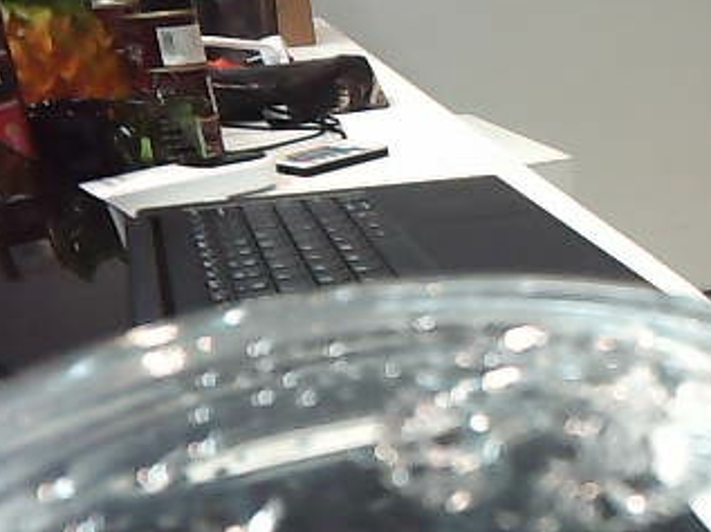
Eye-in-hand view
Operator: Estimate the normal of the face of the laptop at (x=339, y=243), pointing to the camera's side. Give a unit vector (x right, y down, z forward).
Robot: [-0.10, -0.95, -0.30]
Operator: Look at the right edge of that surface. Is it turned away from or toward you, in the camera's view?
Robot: Toward me.
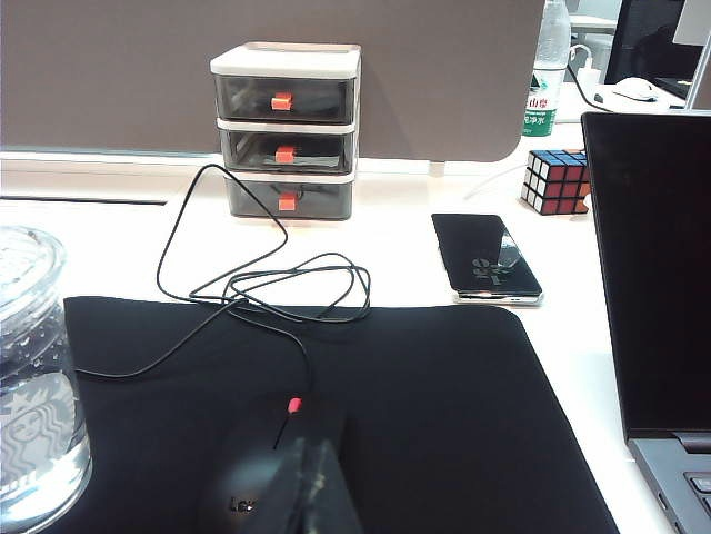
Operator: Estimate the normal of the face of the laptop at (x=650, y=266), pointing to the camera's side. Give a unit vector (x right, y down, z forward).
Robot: [-0.10, -0.20, -0.98]
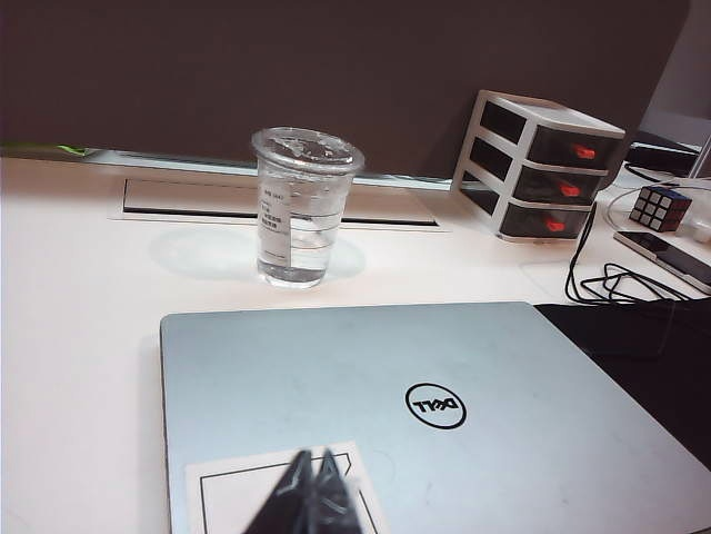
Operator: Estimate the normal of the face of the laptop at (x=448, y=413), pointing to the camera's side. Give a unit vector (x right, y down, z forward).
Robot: [0.20, -0.86, -0.46]
